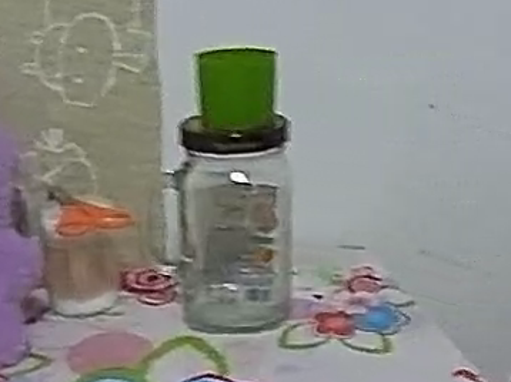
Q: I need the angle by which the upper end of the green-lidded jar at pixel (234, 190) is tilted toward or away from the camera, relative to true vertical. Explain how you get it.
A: Ends: upper (234, 47); lower (237, 334)
Axis, lower to upper (right, down, forward): x=-0.01, y=-0.98, z=-0.20
Up: x=-0.02, y=-0.95, z=-0.31
Result: 7° away.
